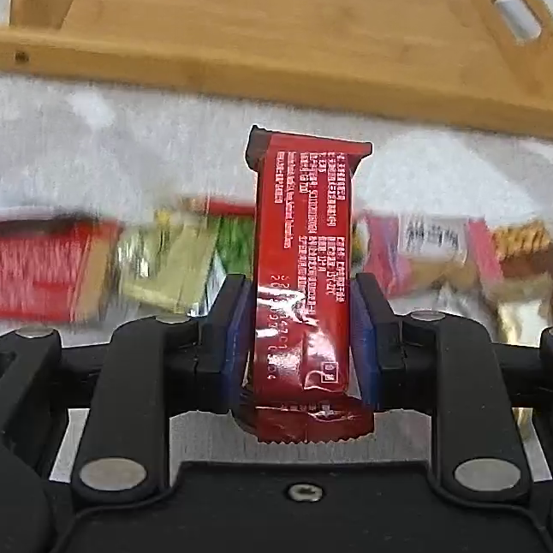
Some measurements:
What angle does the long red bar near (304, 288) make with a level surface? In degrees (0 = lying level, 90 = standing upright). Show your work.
Ends: upper (306, 132); lower (302, 443)
Axis, lower to upper (right, down, forward): (0.03, -0.90, 0.44)
Up: (0.17, -0.54, -0.82)
Result: 8 degrees
